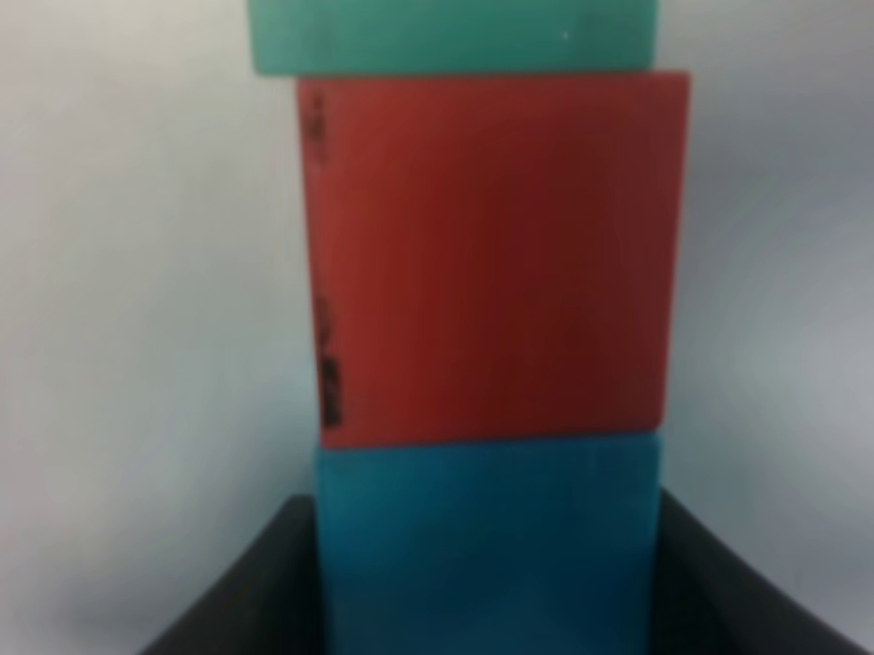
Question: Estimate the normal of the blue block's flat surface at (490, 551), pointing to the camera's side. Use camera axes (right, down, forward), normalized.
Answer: [0.10, 0.22, -0.97]

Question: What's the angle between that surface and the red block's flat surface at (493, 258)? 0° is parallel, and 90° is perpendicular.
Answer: 3°

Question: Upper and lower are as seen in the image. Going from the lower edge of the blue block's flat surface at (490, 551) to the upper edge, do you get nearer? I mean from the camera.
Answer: Yep

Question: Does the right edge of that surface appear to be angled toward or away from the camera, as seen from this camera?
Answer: Away

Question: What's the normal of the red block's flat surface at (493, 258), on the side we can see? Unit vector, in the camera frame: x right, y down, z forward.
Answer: [0.11, 0.27, -0.96]

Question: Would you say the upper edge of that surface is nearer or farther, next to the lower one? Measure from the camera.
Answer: Nearer

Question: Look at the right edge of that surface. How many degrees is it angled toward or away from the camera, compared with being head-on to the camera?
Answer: Away by 10°

